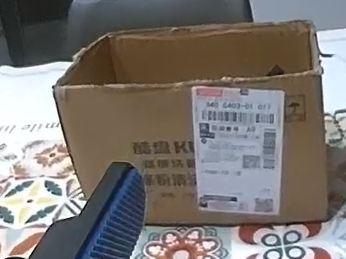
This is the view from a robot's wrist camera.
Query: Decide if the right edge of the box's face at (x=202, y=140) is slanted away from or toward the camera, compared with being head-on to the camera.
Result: toward the camera
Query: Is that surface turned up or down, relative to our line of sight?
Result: down
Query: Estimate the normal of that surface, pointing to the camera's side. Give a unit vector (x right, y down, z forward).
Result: (-0.22, 0.50, -0.84)
